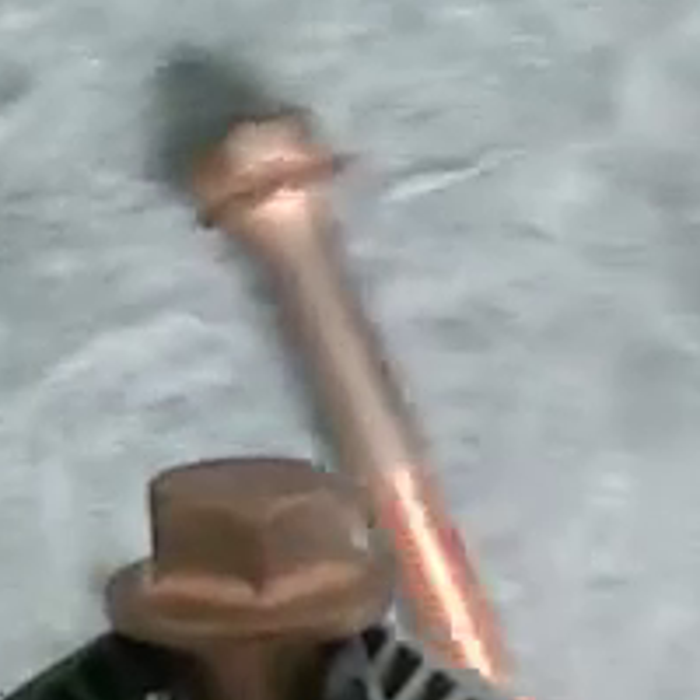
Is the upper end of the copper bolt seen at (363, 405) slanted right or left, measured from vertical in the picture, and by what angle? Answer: Left by 23 degrees.
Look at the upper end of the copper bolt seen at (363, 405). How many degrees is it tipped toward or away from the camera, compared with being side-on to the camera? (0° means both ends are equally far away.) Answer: Toward the camera by 10 degrees.
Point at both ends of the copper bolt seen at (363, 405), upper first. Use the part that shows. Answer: (243, 121) and (485, 689)
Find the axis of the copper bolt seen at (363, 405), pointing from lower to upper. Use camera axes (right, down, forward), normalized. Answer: [-0.39, -0.91, -0.13]
